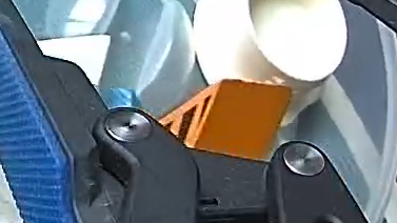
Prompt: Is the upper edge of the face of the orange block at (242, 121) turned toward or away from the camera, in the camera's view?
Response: Toward

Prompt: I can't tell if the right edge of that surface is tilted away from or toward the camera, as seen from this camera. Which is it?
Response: Away

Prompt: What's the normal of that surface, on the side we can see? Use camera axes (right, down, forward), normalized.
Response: [0.51, 0.31, -0.80]

